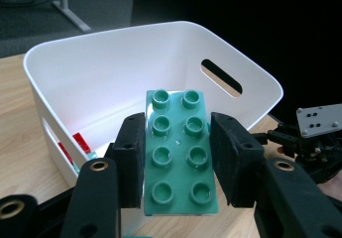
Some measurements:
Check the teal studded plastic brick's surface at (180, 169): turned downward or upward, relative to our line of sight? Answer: Upward.
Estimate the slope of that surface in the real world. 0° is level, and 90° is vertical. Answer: 18°.
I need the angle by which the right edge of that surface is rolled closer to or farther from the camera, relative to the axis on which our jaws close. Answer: 1° closer to the camera.
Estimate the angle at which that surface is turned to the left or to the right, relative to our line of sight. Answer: 5° to the right.
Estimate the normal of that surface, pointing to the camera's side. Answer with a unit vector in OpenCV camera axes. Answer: x=0.04, y=-0.55, z=-0.84
